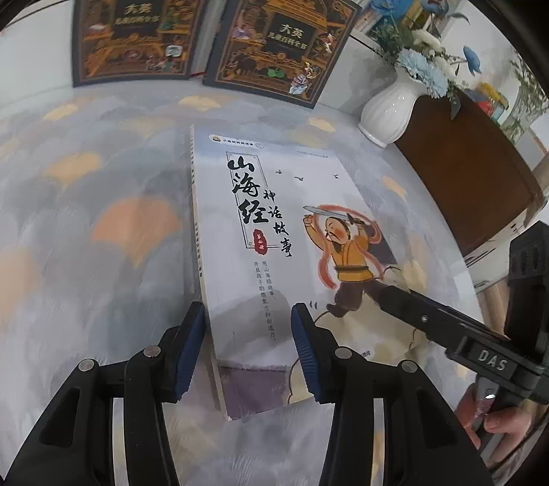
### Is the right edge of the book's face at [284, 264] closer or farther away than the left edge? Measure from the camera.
Farther away

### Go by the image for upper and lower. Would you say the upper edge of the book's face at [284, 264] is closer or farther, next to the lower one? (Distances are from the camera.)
Farther

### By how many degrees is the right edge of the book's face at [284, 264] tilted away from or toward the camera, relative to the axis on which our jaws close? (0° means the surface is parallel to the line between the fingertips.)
15° away

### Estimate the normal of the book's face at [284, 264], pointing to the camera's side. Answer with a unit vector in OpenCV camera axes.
x=0.37, y=-0.50, z=-0.78

